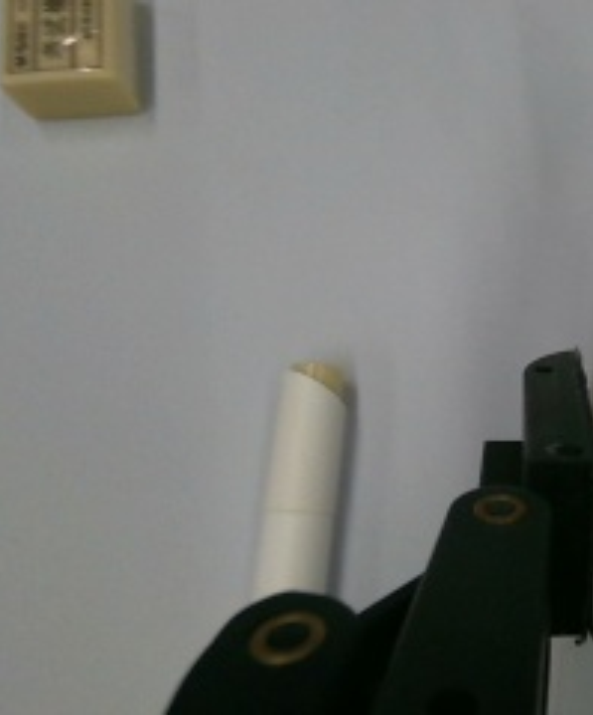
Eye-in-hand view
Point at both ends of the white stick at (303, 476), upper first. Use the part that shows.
(317, 364) and (289, 597)

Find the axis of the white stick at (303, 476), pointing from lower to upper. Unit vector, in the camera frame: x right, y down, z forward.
(0.12, -0.99, 0.10)

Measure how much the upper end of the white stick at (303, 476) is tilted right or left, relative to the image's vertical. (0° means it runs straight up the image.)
right by 7 deg

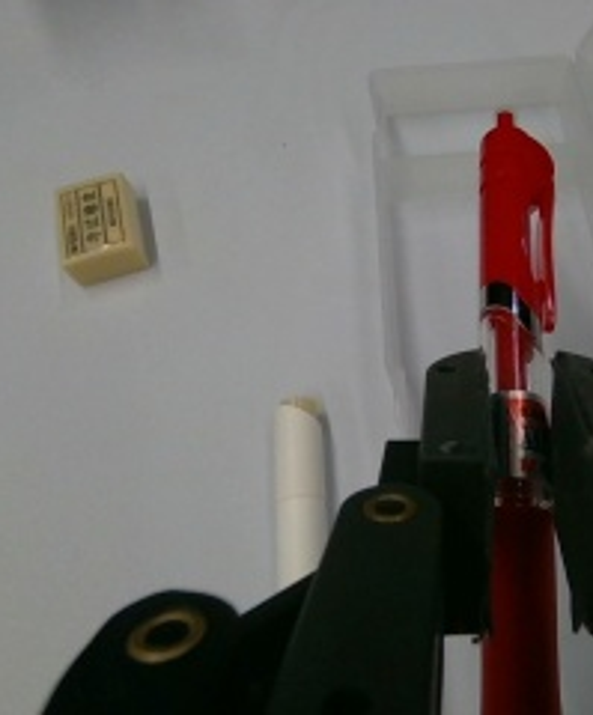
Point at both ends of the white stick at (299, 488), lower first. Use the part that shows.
(301, 584) and (297, 397)

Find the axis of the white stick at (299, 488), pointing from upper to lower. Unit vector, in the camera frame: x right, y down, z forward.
(0.02, 0.92, -0.39)

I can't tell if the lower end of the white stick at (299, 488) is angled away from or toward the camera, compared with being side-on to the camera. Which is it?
toward

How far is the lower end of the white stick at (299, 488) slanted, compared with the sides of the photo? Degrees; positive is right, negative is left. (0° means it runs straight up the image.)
1

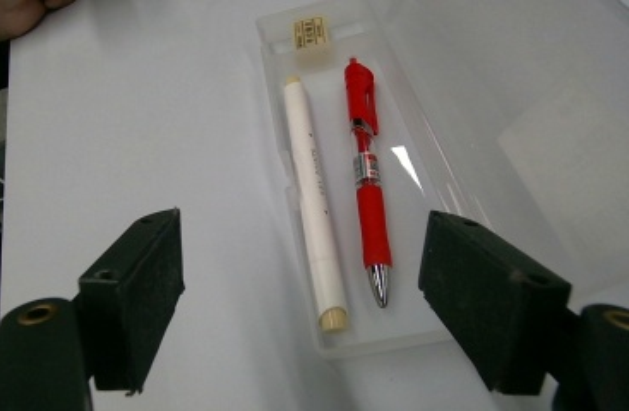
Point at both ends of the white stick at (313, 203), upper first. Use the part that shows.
(292, 77) and (335, 331)

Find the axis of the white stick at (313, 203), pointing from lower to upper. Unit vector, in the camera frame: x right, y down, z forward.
(-0.14, -0.83, 0.53)

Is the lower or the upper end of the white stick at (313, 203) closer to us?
lower

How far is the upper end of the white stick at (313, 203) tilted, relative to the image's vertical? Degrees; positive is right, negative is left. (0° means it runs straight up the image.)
-10

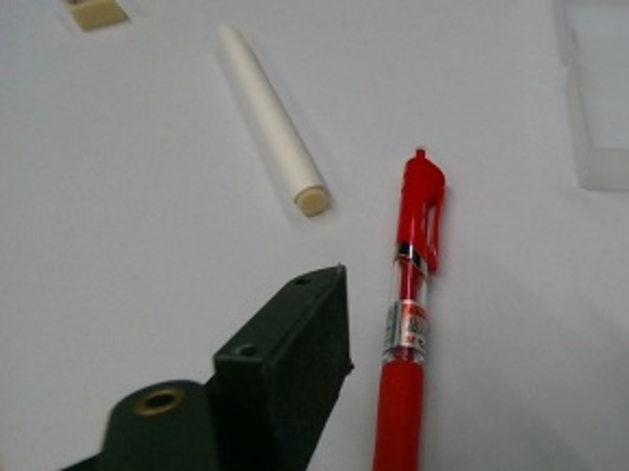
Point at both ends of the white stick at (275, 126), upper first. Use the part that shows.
(223, 26) and (319, 212)

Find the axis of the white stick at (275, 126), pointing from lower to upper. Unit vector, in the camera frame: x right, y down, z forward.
(-0.30, -0.64, 0.71)

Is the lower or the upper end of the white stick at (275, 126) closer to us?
lower

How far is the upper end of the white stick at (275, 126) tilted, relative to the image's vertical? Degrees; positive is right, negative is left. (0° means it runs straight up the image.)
-27

